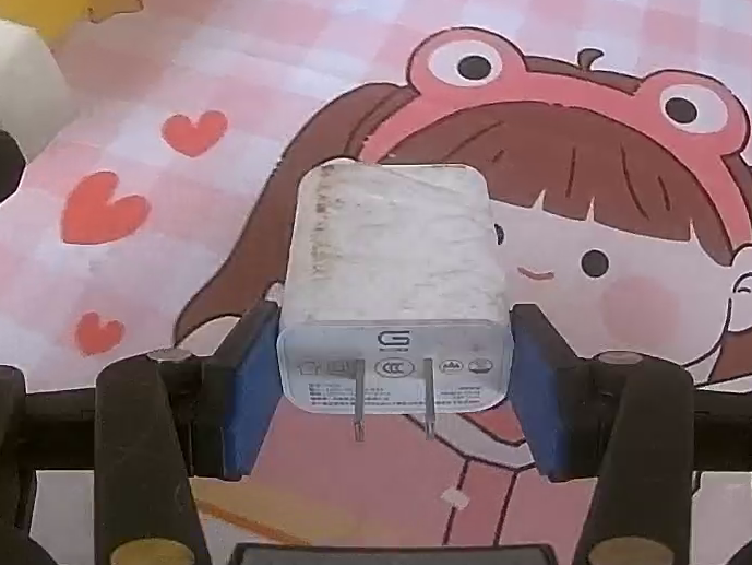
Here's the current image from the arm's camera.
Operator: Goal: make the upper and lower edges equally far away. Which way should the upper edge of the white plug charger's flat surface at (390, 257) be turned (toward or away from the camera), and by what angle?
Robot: Turn it 47° toward the camera.
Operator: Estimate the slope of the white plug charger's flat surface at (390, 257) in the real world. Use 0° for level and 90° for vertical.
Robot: 13°.
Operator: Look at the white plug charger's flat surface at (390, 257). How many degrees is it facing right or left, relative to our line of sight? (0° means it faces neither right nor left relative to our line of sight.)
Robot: 1° right.
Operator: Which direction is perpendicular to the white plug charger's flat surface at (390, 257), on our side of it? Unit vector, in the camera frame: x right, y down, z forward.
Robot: (0.00, -0.71, -0.70)
